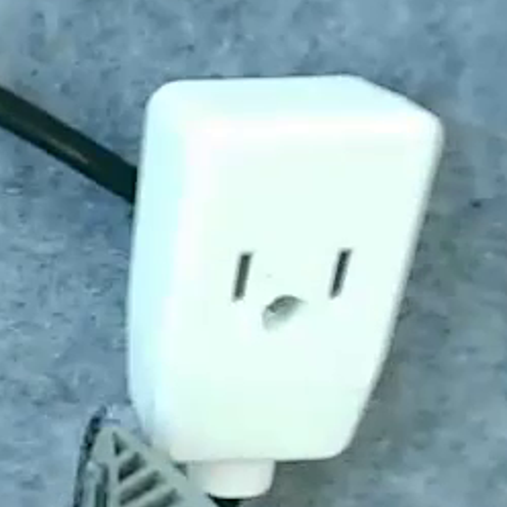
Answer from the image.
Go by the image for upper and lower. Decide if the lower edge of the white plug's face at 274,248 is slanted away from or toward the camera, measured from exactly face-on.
Away from the camera
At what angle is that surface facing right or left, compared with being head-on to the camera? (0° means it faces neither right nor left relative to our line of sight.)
Right by 17 deg
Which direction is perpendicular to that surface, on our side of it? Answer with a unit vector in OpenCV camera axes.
[0.25, 0.33, -0.91]
